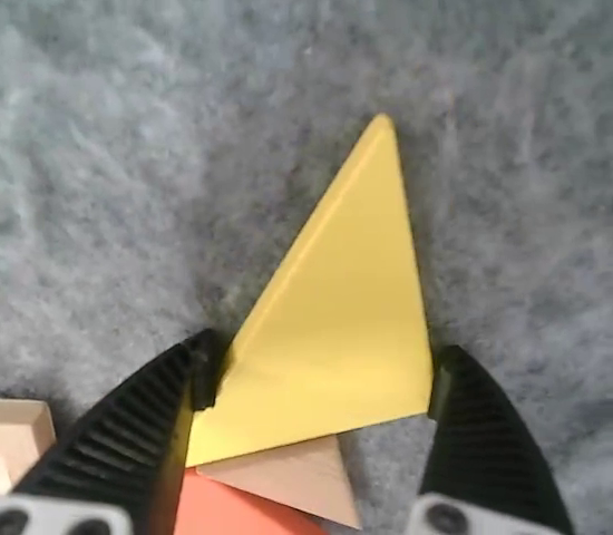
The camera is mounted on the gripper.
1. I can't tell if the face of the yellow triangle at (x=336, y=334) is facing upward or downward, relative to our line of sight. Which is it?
Downward.
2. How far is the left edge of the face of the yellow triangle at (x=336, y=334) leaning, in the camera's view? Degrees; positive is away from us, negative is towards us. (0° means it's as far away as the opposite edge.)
-7
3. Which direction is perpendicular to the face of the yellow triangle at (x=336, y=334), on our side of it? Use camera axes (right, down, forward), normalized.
x=0.05, y=0.44, z=-0.89
